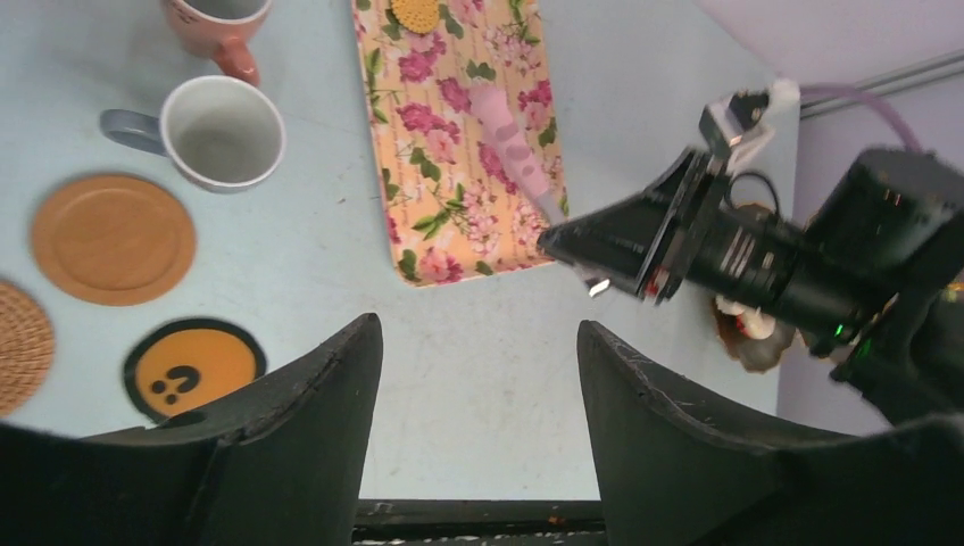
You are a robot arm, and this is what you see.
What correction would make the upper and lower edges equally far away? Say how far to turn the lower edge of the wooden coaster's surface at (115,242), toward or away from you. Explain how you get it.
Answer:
Normal (right, down, forward): [0.54, -0.03, -0.84]
Result: Turn it away from me by 5 degrees
